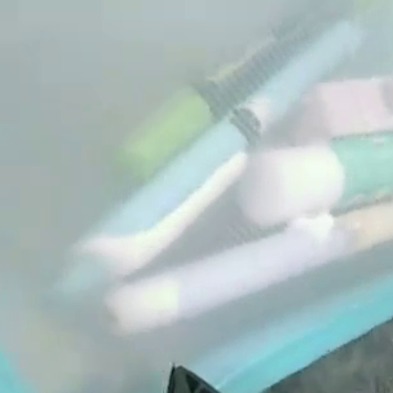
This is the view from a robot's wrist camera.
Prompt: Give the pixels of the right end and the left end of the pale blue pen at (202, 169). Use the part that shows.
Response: (355, 22) and (69, 298)

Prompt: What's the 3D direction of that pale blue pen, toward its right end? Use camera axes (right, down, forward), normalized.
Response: x=0.63, y=-0.61, z=0.48

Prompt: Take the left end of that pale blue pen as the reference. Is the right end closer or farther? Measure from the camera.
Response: Farther

